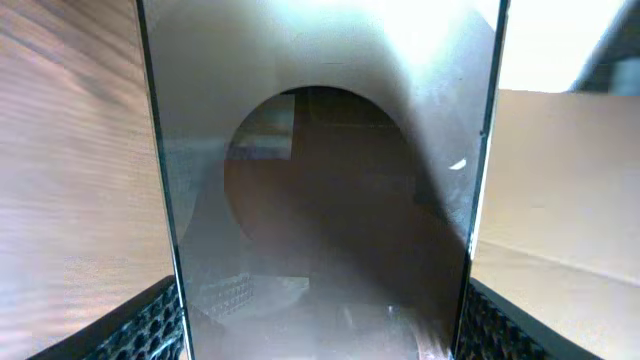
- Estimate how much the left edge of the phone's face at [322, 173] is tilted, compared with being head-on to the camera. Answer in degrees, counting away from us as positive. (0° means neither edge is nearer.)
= 1
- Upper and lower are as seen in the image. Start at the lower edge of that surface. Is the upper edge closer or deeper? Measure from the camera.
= Closer.
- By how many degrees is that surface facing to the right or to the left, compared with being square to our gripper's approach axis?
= Left by 1 degree.
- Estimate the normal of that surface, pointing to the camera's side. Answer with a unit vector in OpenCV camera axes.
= (-0.03, 0.29, -0.96)
